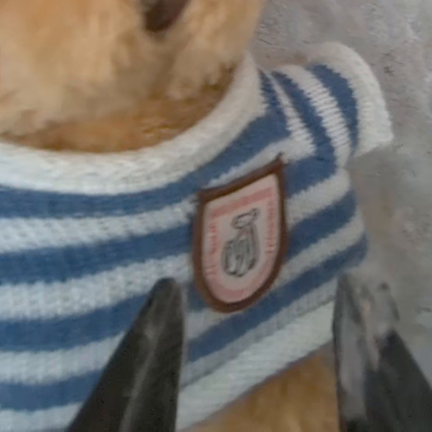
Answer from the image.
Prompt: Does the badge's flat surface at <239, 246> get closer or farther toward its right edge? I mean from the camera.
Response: Farther.

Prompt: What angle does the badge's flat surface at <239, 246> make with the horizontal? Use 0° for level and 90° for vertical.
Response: 46°.

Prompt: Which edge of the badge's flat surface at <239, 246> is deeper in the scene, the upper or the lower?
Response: The lower edge.

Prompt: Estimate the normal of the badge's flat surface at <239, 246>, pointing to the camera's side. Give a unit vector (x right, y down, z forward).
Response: x=0.39, y=0.33, z=-0.86

